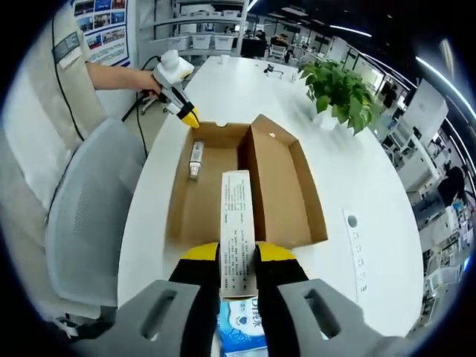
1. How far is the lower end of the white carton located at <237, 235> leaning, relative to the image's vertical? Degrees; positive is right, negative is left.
1
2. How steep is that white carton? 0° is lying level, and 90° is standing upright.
7 deg
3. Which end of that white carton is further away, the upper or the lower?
the upper end
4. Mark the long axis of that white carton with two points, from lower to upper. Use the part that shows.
<238, 298> and <237, 170>
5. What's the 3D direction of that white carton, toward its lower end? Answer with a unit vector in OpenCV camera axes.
x=0.01, y=0.88, z=-0.47
